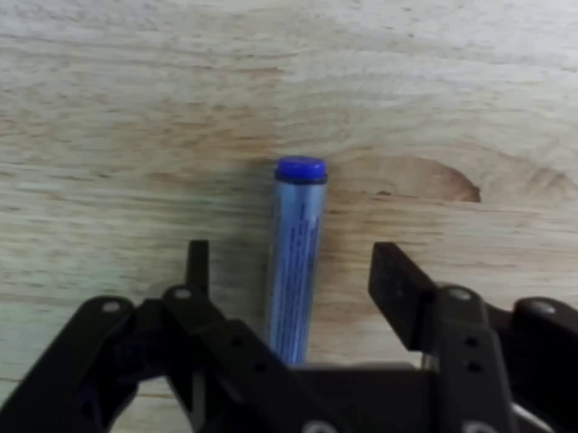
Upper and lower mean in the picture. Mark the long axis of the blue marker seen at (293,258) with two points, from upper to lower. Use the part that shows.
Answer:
(301,156) and (285,363)
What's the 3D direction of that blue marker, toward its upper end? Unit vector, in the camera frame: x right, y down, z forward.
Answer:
[0.07, -0.95, -0.30]
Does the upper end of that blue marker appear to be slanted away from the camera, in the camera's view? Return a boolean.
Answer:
false
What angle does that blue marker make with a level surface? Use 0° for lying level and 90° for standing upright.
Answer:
0°
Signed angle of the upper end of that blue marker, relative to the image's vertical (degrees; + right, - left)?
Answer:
4
